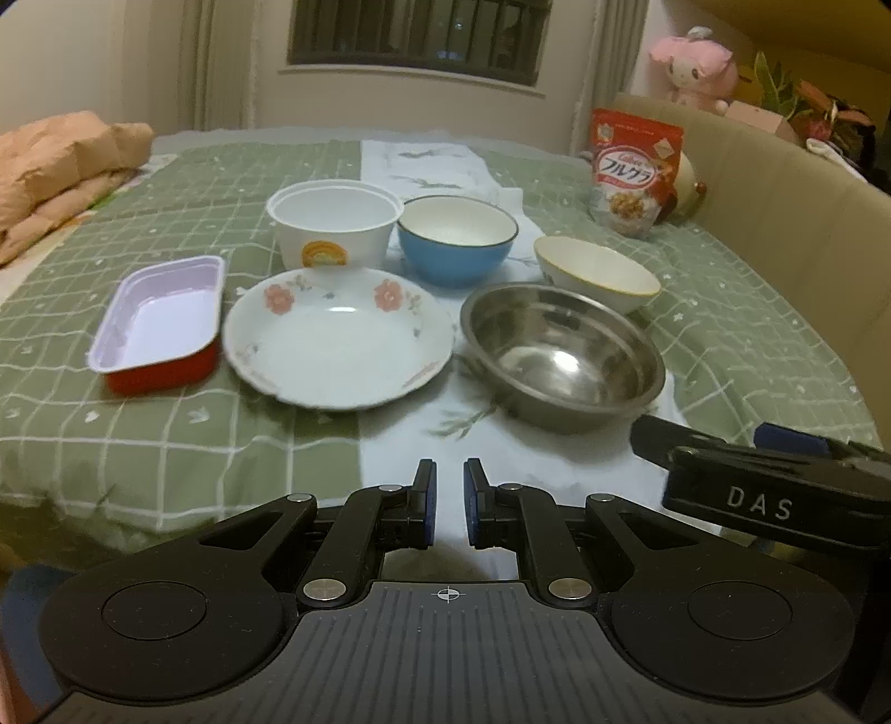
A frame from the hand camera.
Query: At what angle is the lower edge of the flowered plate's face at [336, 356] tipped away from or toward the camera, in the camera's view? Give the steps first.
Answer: Normal (right, down, forward): [0.16, -0.75, -0.64]
Result: 50 degrees toward
